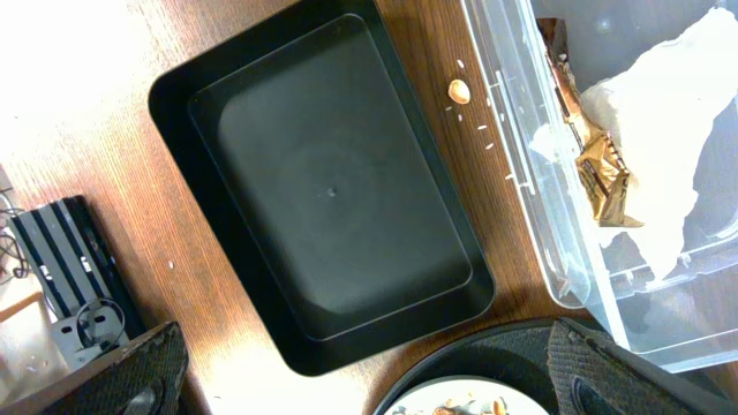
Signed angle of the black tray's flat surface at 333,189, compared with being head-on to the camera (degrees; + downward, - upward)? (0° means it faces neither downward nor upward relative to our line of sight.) 9
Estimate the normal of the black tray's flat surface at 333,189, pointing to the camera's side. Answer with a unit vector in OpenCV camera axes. [-0.05, 0.20, -0.98]
